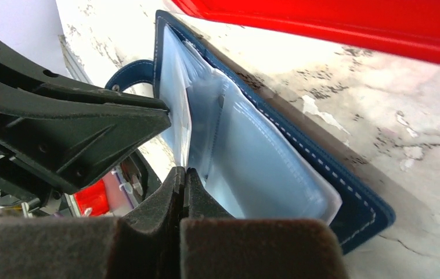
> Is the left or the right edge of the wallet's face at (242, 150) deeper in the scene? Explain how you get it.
Normal (right, down, forward): [-0.75, 0.31, -0.59]
Result: left
